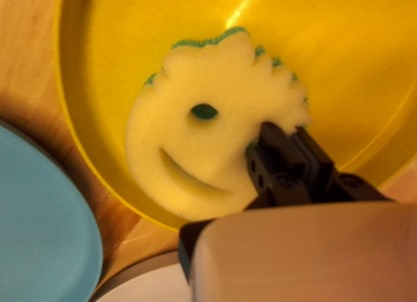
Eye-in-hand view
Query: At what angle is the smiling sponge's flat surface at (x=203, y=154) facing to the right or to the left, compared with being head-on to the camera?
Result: 6 degrees right
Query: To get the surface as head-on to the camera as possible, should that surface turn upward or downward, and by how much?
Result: turn it 28 degrees up
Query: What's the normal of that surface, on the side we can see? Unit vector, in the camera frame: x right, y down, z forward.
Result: (0.10, 0.46, -0.88)
